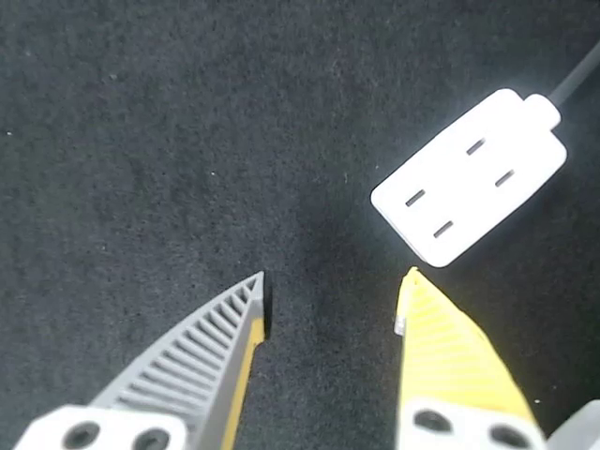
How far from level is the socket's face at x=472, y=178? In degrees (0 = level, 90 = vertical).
2 degrees
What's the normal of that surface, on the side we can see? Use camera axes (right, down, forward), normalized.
[-0.06, 0.06, -1.00]
